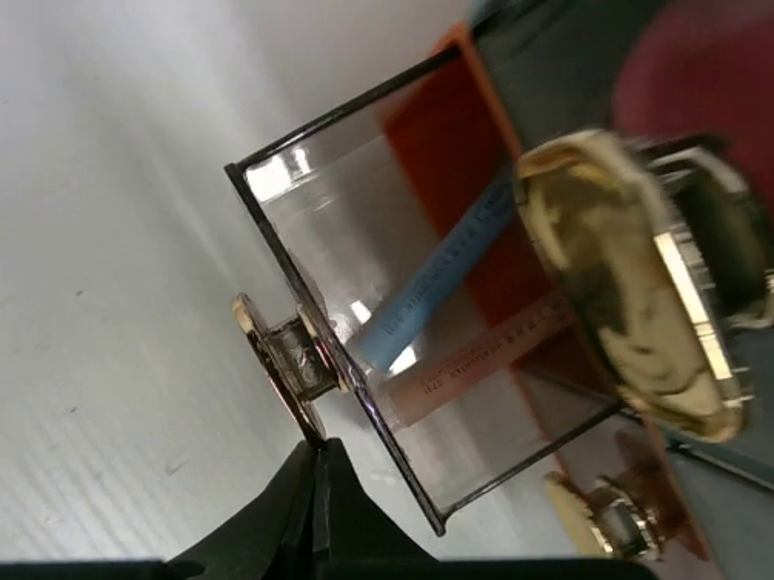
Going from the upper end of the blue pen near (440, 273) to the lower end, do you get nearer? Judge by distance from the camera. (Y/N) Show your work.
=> Ends: lower (366, 362); upper (520, 178)
Axis, upper to lower (right, down, forward): (-0.60, 0.74, 0.29)
Result: N
